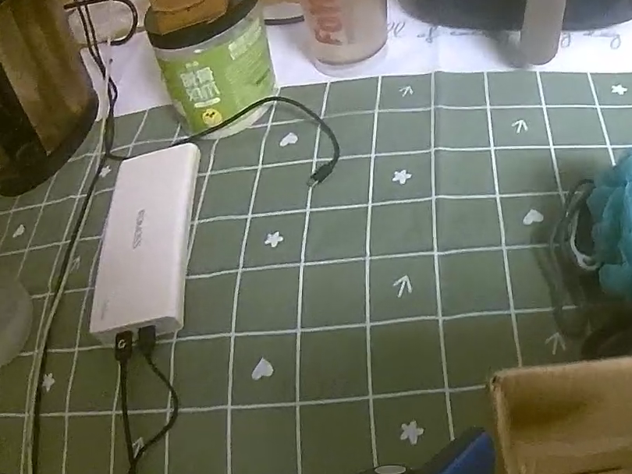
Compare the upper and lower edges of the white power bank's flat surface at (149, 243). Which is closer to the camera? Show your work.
Normal (right, down, forward): [-0.19, -0.58, -0.79]
Result: lower

